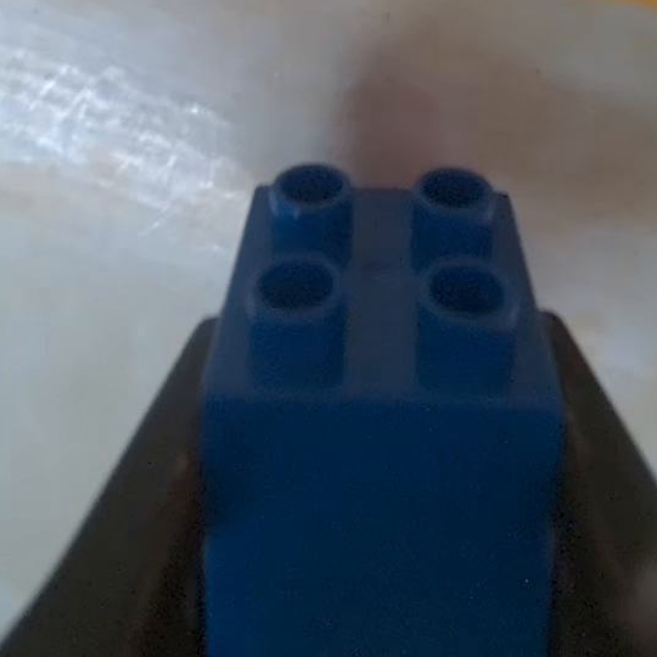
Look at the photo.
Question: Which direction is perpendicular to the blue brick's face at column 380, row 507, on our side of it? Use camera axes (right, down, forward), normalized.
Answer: [-0.04, 0.62, -0.78]

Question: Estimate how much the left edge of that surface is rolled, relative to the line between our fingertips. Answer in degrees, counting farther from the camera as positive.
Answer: 0

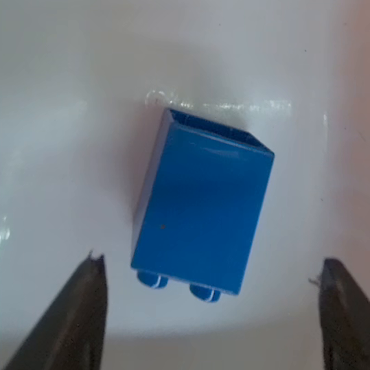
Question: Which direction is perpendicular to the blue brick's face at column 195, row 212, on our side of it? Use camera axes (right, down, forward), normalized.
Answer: [0.10, 0.26, -0.96]

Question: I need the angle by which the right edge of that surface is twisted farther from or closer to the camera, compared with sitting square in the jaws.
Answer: 8° farther

